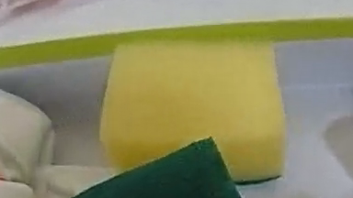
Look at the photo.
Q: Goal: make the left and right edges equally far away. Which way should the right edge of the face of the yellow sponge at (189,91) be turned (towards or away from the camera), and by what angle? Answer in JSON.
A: {"turn": "away", "degrees": 3}
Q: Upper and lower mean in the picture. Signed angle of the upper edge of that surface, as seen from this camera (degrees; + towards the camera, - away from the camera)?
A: -42
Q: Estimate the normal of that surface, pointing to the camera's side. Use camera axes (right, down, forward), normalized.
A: x=-0.06, y=-0.66, z=-0.75
